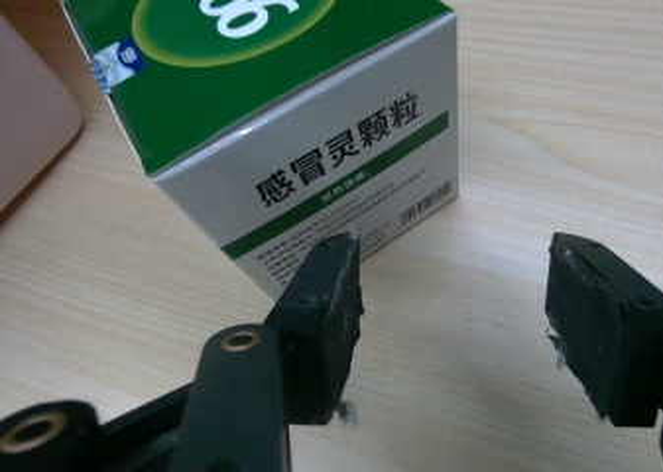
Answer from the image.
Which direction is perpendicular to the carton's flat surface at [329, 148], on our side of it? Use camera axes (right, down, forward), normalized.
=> [0.49, 0.67, -0.55]
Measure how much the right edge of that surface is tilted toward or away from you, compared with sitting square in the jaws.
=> 36 deg away.
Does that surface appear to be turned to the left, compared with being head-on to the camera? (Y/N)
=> N
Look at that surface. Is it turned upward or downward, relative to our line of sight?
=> Down.
